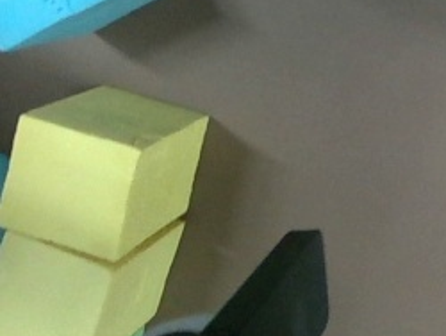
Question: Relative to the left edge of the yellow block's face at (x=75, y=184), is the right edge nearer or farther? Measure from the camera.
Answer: nearer

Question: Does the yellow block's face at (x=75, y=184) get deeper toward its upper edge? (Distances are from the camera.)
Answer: no

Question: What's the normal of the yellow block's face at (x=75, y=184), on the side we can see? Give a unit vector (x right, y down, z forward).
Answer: (-0.46, 0.30, -0.84)

